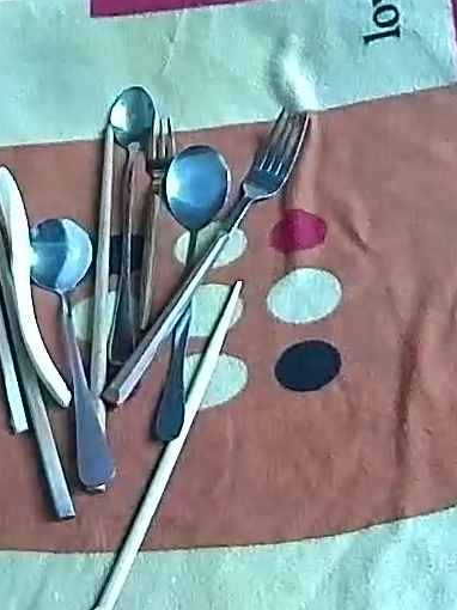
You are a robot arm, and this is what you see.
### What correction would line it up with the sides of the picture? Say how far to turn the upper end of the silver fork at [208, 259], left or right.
turn it left by 34 degrees

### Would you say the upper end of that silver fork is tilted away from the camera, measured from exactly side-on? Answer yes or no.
yes

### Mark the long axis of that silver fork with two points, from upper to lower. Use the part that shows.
[303, 112] and [109, 403]

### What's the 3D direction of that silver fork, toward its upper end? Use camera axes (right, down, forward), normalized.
x=0.47, y=-0.77, z=0.44

